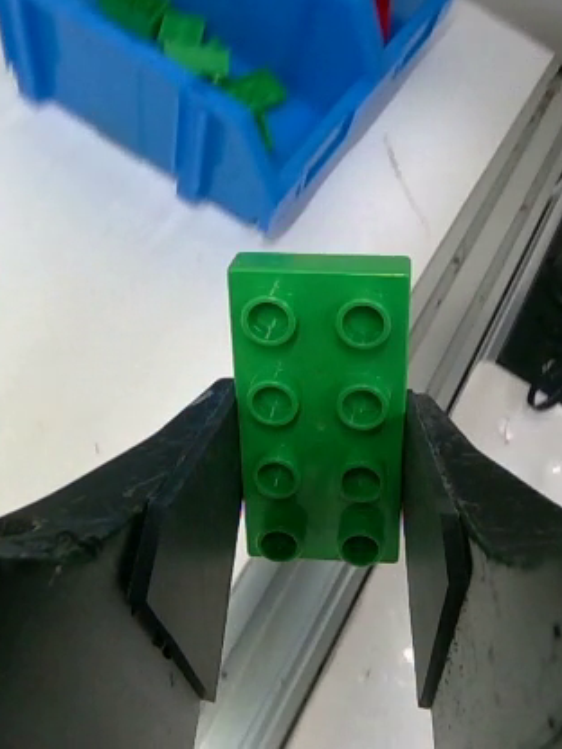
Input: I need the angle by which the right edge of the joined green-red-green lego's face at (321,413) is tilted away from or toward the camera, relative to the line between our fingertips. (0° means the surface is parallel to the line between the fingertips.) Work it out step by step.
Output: Normal (right, down, forward): x=-0.12, y=0.49, z=-0.86
Line between the fingertips: x=0.99, y=0.01, z=-0.10
Result: 2 deg toward
